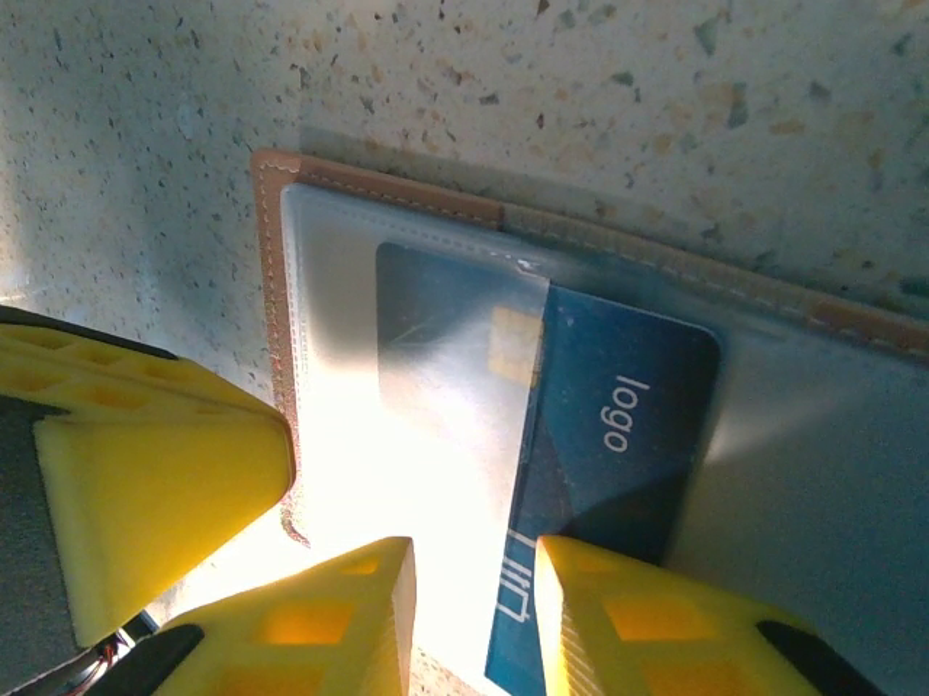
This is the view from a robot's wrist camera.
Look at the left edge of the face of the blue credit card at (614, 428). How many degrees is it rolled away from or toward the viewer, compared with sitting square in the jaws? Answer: Away by 33 degrees.
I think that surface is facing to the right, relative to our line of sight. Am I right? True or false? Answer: False.
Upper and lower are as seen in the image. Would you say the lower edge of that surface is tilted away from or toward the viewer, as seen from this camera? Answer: Away.
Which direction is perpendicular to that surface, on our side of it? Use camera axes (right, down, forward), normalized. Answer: x=-0.56, y=0.32, z=-0.76
